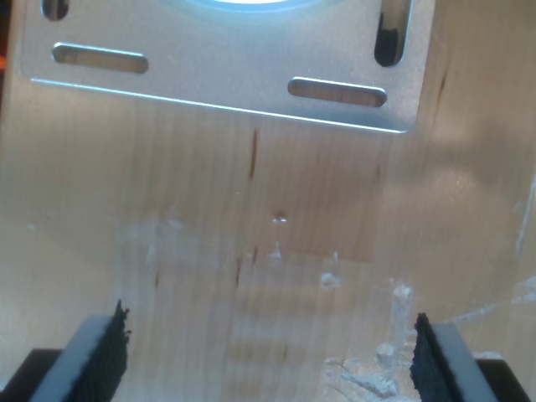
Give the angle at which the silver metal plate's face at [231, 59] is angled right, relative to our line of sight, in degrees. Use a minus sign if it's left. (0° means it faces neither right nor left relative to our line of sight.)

-8

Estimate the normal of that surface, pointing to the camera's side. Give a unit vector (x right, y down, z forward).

x=-0.06, y=0.17, z=-0.98

